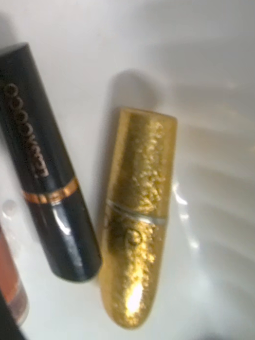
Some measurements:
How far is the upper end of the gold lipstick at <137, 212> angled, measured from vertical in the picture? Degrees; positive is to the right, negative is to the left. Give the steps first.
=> Ends: upper <147, 111>; lower <125, 328>
Result: 6
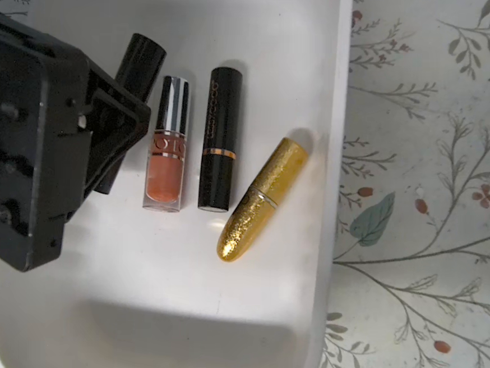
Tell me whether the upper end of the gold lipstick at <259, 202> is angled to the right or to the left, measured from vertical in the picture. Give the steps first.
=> Ends: upper <297, 143>; lower <222, 259>
Result: Right.
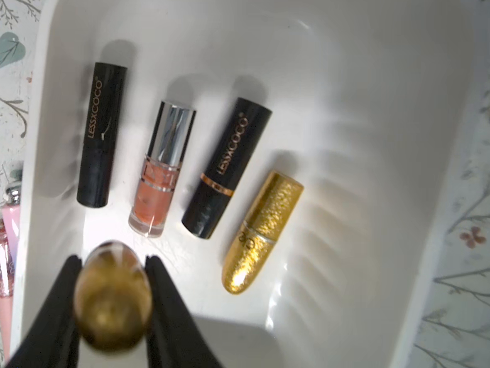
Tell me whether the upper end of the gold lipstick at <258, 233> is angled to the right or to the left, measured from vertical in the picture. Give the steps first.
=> Ends: upper <288, 176>; lower <228, 291>
Result: Right.
